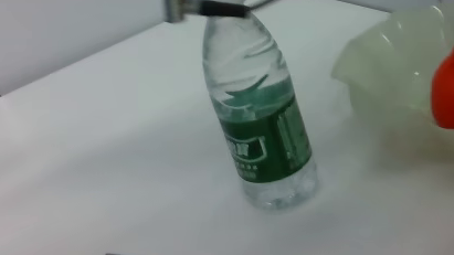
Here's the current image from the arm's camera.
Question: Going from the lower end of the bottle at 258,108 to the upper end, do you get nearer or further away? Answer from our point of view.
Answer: nearer

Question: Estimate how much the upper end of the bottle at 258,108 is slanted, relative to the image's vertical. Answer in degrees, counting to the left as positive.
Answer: 17

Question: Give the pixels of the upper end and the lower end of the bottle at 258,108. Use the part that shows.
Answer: 228,11 and 288,207

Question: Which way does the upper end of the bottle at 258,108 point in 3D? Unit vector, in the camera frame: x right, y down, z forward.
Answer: [-0.29, -0.89, -0.36]

